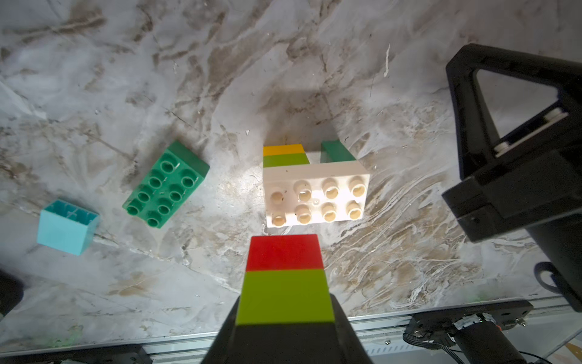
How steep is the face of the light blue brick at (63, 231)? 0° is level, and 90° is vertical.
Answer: 1°
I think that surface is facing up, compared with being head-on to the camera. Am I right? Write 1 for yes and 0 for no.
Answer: 0
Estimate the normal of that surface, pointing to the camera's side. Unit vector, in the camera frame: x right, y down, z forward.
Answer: x=0.09, y=0.49, z=-0.87
